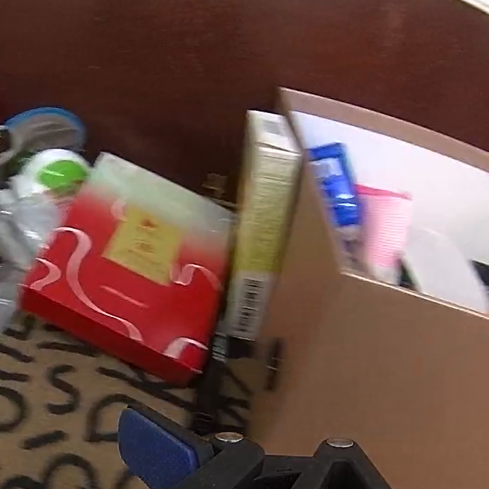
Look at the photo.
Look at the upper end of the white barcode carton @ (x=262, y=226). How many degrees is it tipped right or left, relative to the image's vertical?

right by 10°

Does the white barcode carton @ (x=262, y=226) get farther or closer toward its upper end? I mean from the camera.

closer

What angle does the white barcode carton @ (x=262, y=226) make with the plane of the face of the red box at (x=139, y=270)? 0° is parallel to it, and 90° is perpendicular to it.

67°

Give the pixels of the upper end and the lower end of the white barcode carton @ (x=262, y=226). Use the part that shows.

(x=277, y=114) and (x=237, y=337)

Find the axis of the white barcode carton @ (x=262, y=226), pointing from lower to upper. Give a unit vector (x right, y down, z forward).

x=0.17, y=-0.88, z=-0.44

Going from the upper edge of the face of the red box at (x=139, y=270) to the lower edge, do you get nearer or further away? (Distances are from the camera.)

nearer

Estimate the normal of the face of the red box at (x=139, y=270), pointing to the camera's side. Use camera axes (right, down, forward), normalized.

x=0.46, y=-0.66, z=-0.59

